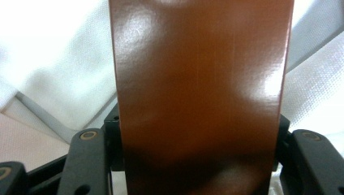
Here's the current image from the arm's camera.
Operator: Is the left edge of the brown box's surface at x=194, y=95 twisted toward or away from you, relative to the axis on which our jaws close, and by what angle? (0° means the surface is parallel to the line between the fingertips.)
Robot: away from me by 1°
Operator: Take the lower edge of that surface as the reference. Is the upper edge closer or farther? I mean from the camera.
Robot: closer
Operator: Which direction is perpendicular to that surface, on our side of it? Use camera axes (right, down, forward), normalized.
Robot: [-0.02, 0.22, -0.97]
